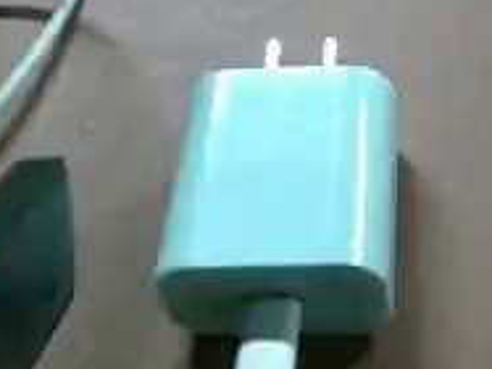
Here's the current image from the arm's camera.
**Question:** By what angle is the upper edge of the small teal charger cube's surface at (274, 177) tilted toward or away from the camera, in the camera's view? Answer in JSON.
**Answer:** {"direction": "away", "degrees": 30}

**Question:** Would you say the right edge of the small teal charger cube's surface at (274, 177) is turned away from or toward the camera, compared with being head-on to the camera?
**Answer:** toward

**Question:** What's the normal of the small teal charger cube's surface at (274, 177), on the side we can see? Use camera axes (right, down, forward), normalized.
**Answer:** (-0.19, -0.50, -0.85)

